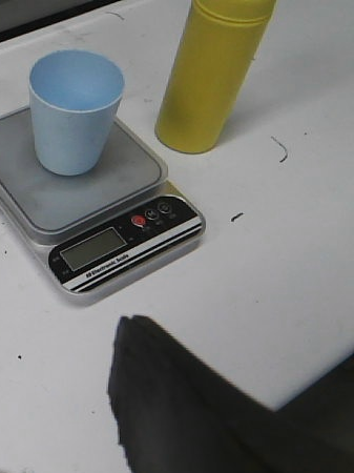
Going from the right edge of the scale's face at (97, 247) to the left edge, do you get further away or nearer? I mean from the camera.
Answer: nearer
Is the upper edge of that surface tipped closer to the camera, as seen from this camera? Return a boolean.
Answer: false
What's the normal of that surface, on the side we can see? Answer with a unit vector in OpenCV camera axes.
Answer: x=0.32, y=-0.52, z=-0.79
